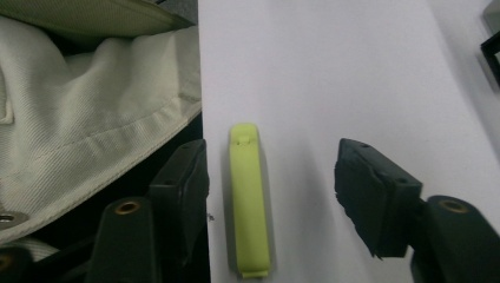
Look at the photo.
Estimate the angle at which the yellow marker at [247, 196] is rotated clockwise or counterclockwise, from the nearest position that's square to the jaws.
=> Counterclockwise by 6°.
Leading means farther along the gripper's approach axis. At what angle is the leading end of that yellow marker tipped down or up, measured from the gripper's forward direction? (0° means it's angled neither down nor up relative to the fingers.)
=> Up by 54°.
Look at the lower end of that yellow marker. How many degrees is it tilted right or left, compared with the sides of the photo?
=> Right by 5°.
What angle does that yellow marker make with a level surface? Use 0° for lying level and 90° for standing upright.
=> 1°.
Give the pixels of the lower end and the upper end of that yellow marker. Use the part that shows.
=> [254, 277] and [241, 124]
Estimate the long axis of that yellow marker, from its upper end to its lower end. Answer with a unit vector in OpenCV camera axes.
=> (0.09, 0.95, -0.30)
